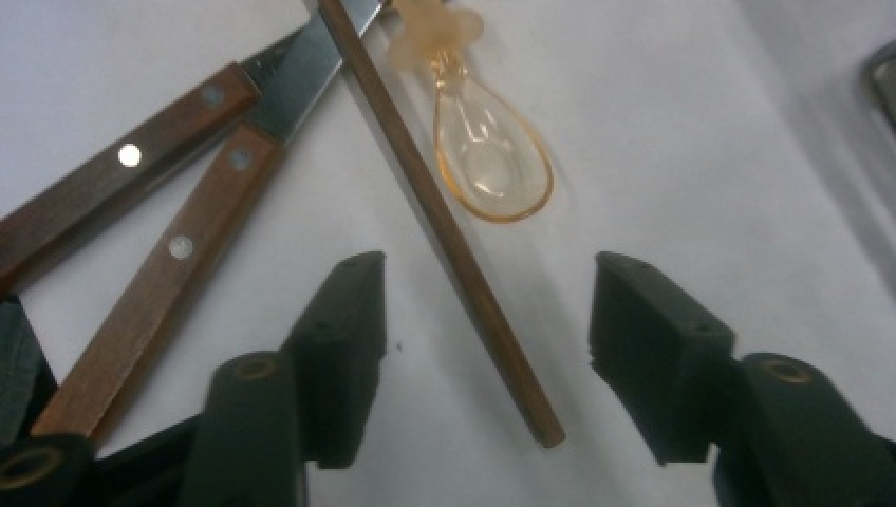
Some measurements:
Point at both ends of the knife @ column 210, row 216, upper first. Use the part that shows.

column 335, row 27 and column 61, row 441

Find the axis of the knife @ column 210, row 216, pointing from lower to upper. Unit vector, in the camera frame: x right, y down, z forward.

(0.51, -0.85, 0.09)

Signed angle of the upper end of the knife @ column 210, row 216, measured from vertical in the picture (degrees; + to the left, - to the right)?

-33

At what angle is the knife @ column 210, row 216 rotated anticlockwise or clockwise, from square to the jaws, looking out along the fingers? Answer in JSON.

{"direction": "clockwise", "degrees": 33}

